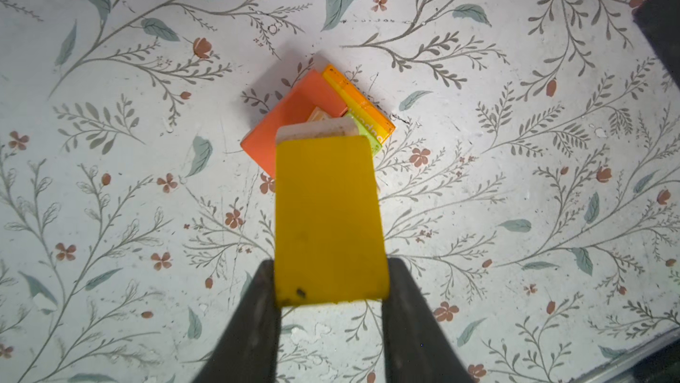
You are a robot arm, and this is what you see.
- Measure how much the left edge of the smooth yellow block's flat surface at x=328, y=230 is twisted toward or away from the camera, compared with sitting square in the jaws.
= 2° away from the camera
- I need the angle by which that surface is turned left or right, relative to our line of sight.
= 2° left
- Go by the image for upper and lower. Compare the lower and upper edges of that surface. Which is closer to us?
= The lower edge
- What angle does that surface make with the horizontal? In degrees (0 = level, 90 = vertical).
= 42°
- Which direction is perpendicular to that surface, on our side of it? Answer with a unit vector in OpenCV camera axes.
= (-0.01, -0.26, -0.97)
